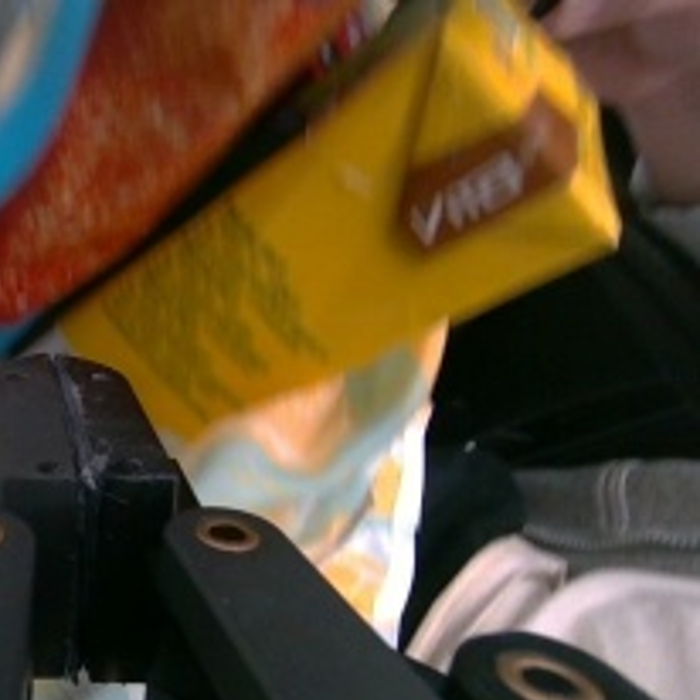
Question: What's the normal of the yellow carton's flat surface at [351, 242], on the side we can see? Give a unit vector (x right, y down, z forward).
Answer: x=-0.13, y=0.47, z=-0.87

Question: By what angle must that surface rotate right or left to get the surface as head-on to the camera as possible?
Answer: turn it 8° right

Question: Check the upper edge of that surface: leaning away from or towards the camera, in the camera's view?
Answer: towards the camera

